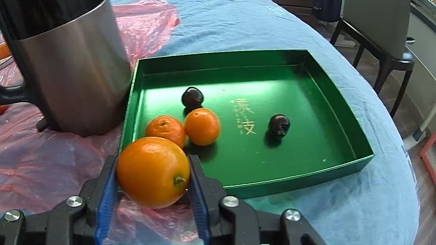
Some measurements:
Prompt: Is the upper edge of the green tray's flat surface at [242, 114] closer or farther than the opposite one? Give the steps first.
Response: Normal (right, down, forward): (0.06, -0.64, -0.77)
Result: Farther

